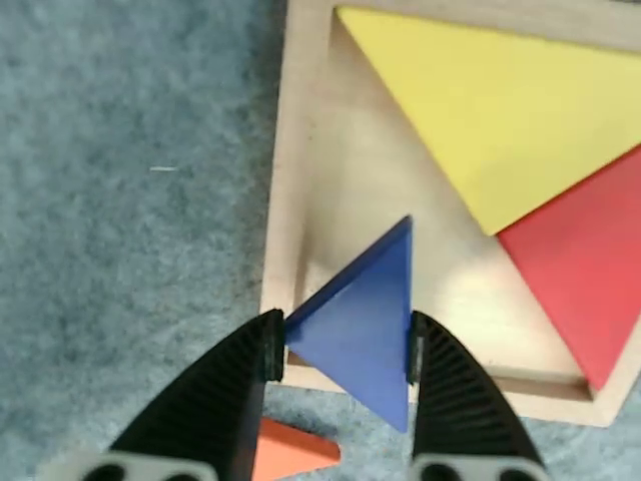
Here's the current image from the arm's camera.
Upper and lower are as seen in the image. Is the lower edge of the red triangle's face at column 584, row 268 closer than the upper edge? Nope
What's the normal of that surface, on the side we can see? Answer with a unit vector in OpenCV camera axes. [-0.01, 0.39, -0.92]
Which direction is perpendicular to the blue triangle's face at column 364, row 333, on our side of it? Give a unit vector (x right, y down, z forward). [-0.05, 0.41, -0.91]
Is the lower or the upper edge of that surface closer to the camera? Upper
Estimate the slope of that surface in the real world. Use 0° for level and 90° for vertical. 1°
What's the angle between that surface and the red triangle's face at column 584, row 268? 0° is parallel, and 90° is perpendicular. 2°
